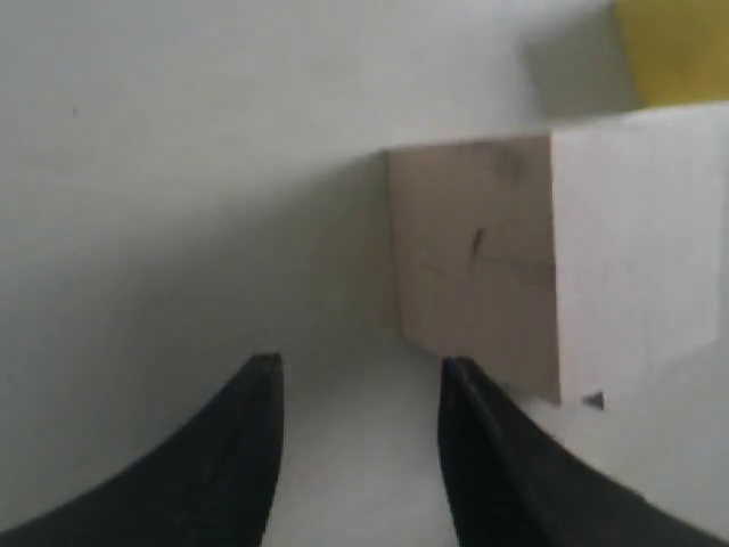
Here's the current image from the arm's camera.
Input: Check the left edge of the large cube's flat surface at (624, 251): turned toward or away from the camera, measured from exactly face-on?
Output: Toward
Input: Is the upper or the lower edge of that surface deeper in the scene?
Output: Lower
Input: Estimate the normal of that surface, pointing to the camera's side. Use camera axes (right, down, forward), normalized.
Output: (0.54, 0.12, -0.83)
